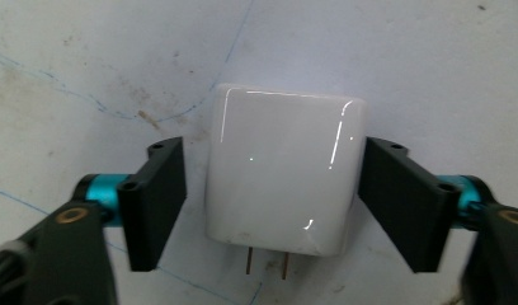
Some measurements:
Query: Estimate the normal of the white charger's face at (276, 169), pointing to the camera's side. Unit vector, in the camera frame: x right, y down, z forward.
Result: [-0.03, 0.06, -1.00]
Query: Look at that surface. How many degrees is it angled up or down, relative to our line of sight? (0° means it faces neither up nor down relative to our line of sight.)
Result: 7 degrees down
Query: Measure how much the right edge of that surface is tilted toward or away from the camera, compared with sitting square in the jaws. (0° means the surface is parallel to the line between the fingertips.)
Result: 4 degrees toward
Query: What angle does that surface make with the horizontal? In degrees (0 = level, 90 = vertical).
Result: 3 degrees
